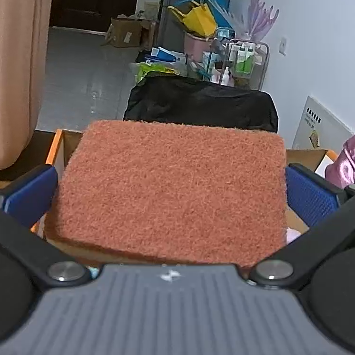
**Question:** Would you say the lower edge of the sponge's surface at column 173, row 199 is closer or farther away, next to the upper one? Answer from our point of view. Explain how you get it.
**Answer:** Normal (right, down, forward): [-0.03, -0.55, -0.84]
Result: closer

